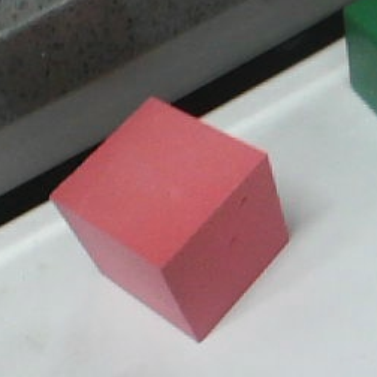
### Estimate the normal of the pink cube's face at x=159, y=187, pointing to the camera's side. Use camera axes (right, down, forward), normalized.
(-0.25, -0.59, -0.77)

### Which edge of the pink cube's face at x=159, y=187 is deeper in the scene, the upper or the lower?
Upper.

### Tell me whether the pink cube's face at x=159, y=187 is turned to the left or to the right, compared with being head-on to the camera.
Left.

